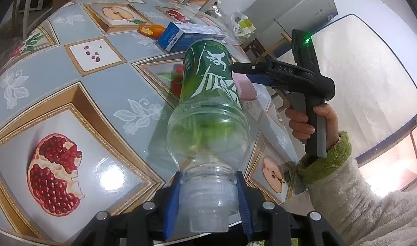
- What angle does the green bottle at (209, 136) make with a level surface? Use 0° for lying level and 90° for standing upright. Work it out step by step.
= Ends: upper (207, 39); lower (212, 232)
Axis, lower to upper (right, down, forward): x=-0.02, y=-0.85, z=0.52
Up: x=0.60, y=-0.51, z=-0.61
Result: 6 degrees.
